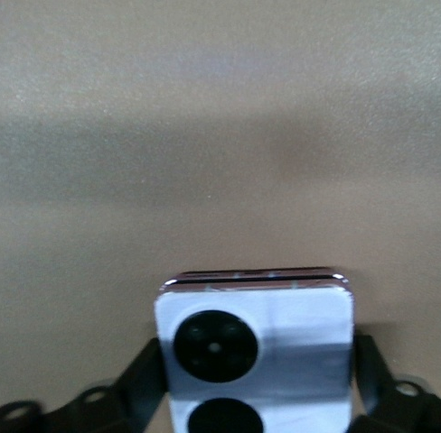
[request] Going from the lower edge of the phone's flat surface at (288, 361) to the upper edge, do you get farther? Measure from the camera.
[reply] no
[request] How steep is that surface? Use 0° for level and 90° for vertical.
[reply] 4 degrees
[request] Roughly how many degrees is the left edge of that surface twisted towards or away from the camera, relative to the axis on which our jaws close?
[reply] towards by 2 degrees
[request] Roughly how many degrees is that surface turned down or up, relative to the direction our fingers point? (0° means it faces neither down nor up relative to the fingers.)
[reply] down by 6 degrees
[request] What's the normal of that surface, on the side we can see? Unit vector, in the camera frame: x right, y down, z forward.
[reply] x=-0.14, y=0.22, z=-0.96
